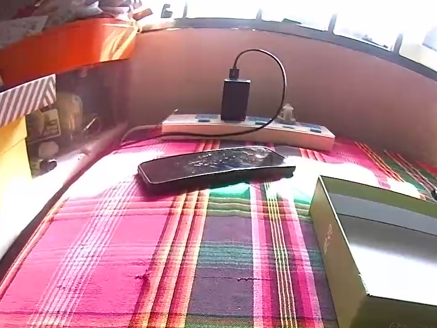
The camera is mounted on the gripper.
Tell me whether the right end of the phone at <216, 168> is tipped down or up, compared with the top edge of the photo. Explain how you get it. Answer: Ends: right <294, 161>; left <139, 183>
Result: Up
